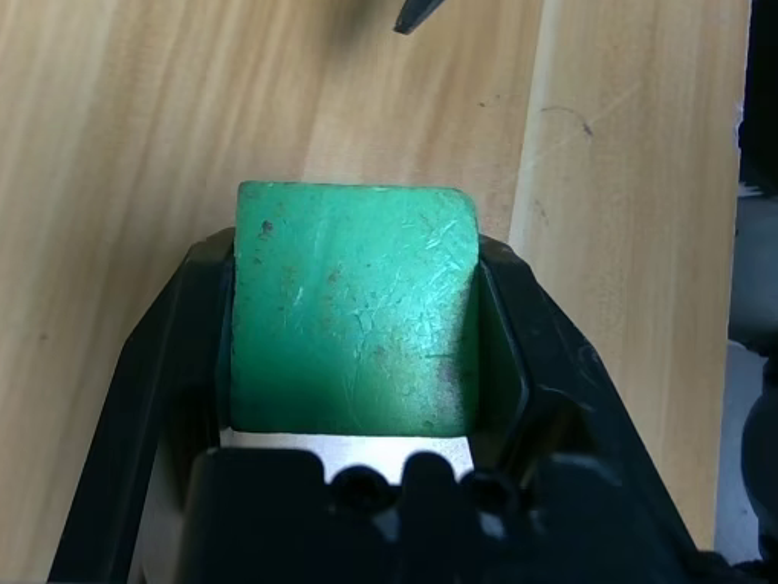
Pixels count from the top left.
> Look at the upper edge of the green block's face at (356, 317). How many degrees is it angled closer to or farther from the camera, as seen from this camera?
3 deg farther
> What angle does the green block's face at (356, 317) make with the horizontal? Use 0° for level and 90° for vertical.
4 deg
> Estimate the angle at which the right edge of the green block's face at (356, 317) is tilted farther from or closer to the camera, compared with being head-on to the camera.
7 deg farther
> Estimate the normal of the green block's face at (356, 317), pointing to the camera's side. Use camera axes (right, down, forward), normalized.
x=0.17, y=-0.09, z=-0.98
